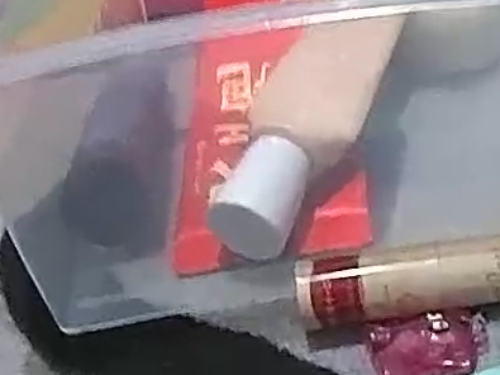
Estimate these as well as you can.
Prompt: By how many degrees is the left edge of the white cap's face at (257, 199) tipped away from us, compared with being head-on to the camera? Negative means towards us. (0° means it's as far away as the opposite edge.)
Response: 3

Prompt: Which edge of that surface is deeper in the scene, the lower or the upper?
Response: Lower

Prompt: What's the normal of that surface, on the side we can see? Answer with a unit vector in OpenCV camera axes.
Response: (-0.06, 0.64, -0.77)

